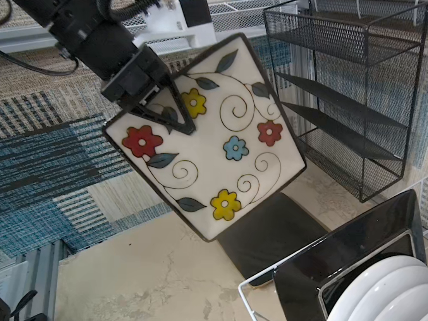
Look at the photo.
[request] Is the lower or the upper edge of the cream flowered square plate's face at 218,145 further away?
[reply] lower
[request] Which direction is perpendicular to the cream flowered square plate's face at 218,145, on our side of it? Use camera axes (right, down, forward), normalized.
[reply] x=0.18, y=0.29, z=-0.94
